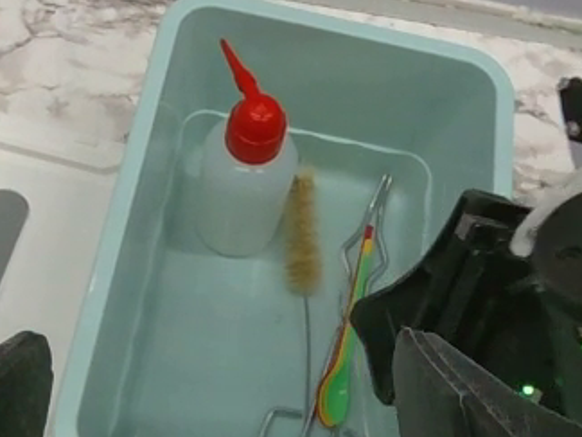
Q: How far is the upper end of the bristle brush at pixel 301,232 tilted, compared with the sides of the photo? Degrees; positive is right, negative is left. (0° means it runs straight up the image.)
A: -1
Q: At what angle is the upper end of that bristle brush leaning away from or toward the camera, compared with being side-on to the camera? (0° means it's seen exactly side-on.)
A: 18 deg away
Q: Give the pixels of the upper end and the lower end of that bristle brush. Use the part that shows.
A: 300,168 and 301,295
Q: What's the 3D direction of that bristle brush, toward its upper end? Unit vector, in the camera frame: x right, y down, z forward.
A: [-0.01, -0.95, 0.32]
